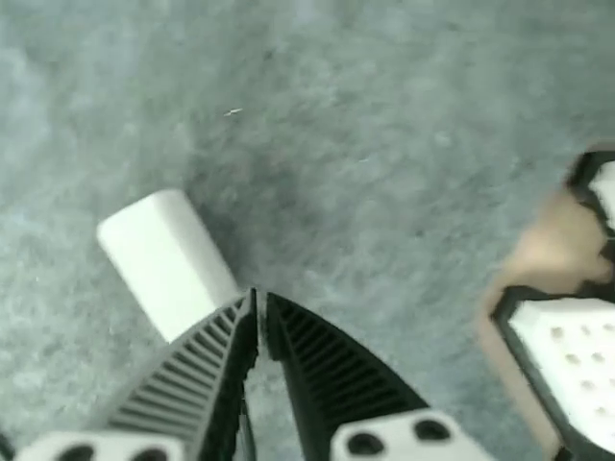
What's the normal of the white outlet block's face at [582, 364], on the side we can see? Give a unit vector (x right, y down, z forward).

x=-0.05, y=0.01, z=-1.00

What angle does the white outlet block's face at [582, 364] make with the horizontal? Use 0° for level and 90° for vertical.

6°.

